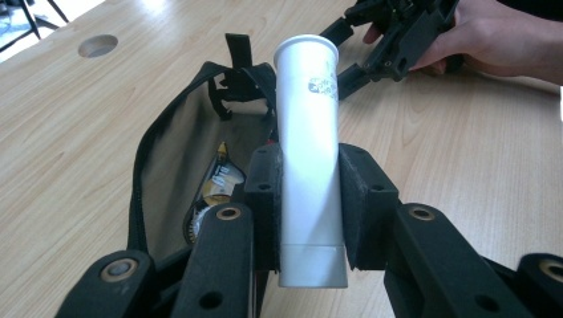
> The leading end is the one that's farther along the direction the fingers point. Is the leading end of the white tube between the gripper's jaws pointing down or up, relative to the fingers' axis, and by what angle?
up by 52°
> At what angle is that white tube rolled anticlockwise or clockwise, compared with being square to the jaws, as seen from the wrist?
anticlockwise by 1°
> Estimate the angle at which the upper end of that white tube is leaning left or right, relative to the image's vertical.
left by 3°
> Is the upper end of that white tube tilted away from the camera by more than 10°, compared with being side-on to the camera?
yes
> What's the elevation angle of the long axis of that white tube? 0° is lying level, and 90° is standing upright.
15°
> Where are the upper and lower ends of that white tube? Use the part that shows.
(300, 35) and (312, 287)
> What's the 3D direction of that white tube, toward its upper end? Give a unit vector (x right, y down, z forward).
[-0.02, -0.94, 0.33]
